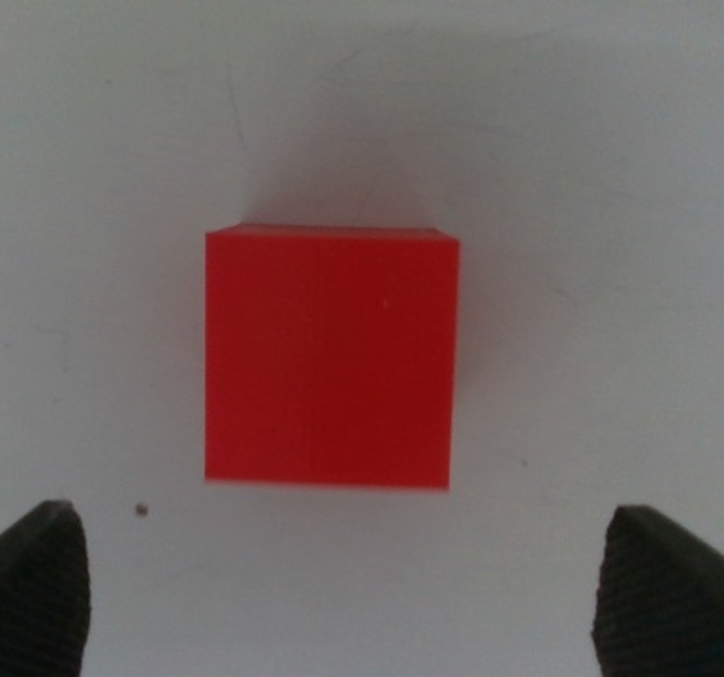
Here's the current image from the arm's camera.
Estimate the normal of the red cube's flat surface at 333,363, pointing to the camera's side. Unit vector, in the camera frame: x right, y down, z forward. [0.04, 0.17, -0.99]
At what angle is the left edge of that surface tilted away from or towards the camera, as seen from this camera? 0°.
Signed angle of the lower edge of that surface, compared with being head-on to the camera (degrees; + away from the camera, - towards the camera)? 11
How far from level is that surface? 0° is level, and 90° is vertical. 2°.
